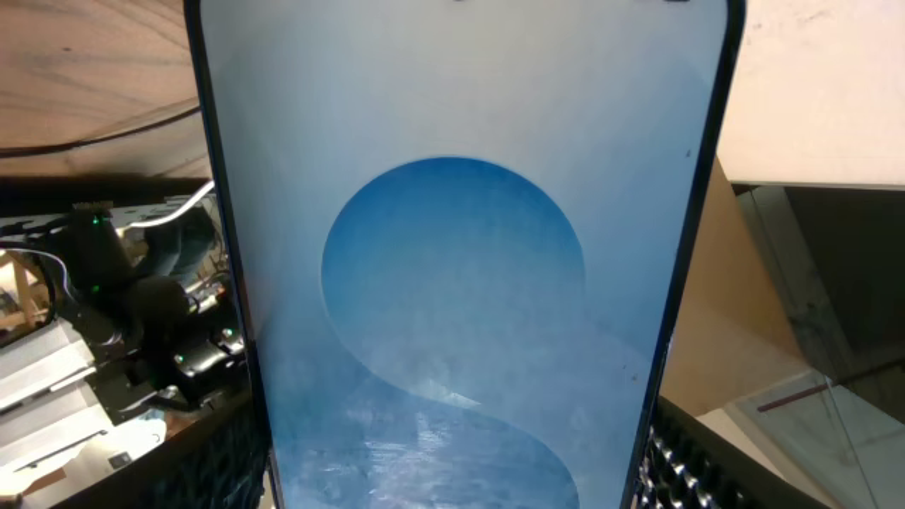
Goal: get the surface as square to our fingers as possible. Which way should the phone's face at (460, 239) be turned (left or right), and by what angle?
turn it right by 2°
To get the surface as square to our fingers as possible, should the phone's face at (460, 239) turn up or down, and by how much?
turn it down by 6°
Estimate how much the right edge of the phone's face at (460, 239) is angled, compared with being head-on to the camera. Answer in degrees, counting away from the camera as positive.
-1
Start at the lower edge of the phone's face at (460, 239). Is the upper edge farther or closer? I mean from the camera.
closer
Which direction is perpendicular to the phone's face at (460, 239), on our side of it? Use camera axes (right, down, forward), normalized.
x=-0.04, y=0.34, z=-0.94
